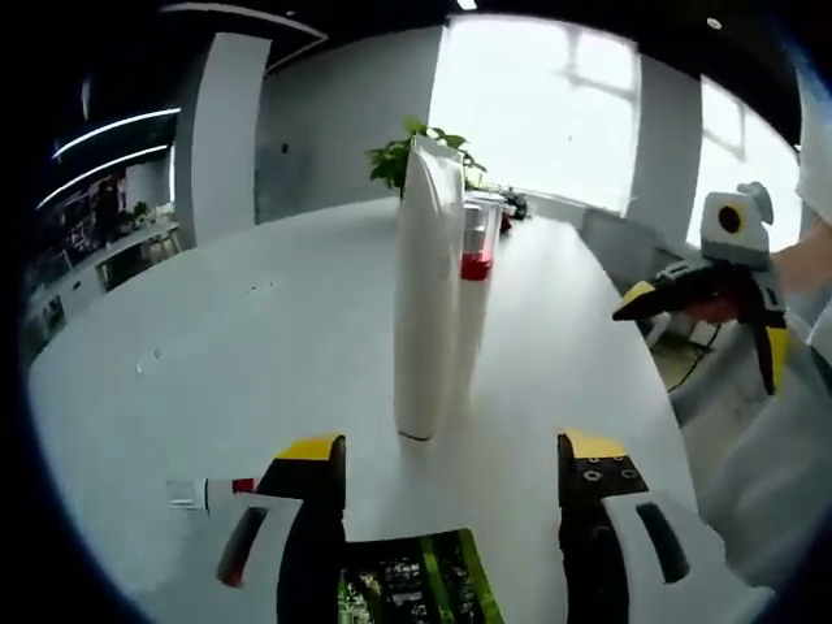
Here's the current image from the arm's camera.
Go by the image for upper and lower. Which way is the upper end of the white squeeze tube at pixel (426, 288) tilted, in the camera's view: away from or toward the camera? Toward
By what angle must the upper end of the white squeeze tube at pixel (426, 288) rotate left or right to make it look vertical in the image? Turn it left by 1 degree
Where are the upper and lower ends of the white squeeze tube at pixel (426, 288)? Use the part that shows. (432, 137) and (425, 440)
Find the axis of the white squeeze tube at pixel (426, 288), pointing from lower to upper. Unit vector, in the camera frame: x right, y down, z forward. (0.00, -0.85, -0.53)
